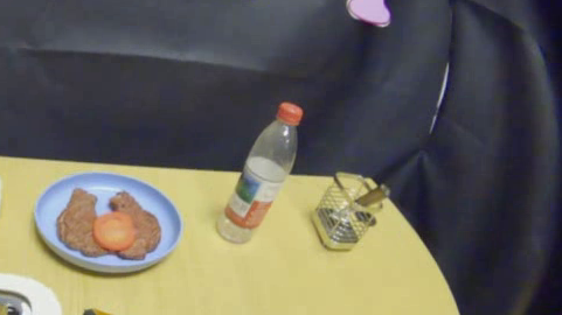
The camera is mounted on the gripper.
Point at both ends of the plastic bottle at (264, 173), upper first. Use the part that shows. (291, 103) and (229, 241)
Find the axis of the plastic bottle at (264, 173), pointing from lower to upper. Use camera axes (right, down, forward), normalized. x=0.37, y=-0.88, z=-0.28
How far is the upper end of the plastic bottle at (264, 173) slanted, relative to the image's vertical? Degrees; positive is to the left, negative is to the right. -24
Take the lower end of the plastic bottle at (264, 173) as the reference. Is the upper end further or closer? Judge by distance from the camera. Closer.
